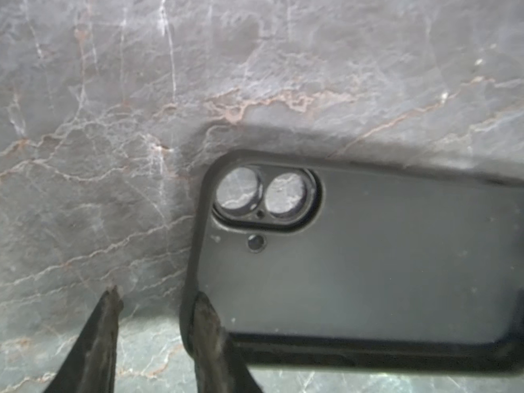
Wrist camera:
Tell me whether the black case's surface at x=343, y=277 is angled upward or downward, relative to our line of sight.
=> Downward
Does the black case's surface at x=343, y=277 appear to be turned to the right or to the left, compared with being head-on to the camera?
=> To the right
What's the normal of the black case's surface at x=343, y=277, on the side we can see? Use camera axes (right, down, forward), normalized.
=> (0.41, 0.32, -0.86)
